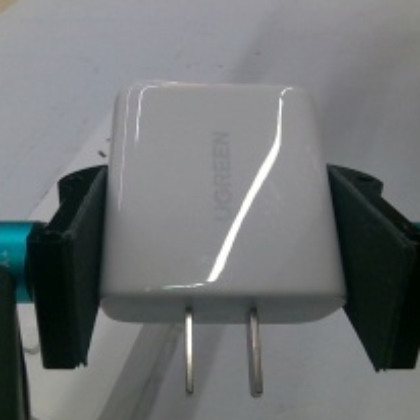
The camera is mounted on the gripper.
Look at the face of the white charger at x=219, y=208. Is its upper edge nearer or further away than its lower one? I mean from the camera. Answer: further away
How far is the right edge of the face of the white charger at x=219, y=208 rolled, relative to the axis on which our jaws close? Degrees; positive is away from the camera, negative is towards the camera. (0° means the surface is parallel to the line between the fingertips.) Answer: 0
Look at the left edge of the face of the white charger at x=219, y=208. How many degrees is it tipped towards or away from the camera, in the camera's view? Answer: 5 degrees towards
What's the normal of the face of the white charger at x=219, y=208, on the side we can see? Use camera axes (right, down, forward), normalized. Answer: x=0.07, y=-0.43, z=-0.90
